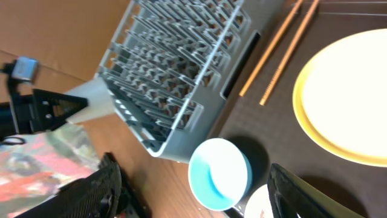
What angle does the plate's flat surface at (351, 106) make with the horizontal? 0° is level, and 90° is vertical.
3 degrees.
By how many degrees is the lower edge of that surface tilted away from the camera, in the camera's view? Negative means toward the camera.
-16
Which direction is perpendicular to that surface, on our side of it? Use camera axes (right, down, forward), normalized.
(-0.62, -0.27, -0.74)
